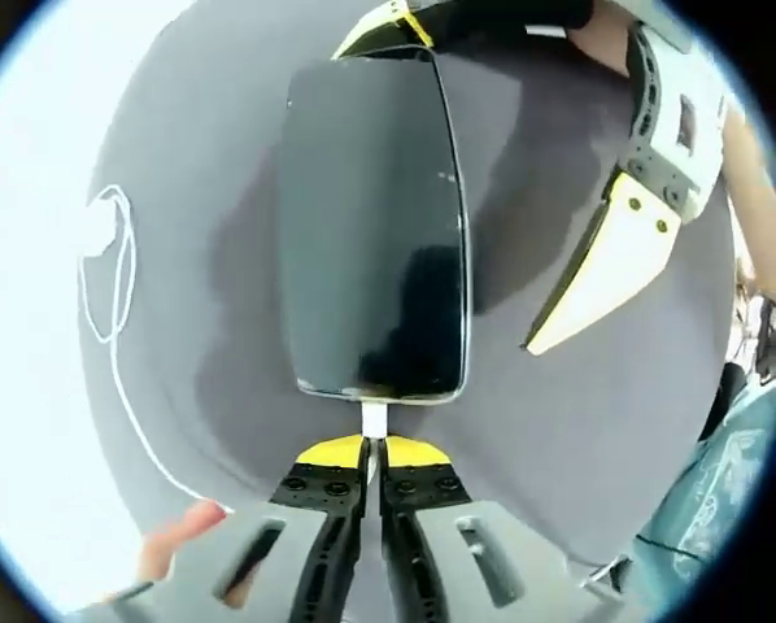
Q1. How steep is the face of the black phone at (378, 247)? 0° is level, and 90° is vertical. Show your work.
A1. Normal (right, down, forward): (-0.23, 0.08, -0.97)
Up: (-0.18, 0.09, -0.98)
Result: 3 degrees

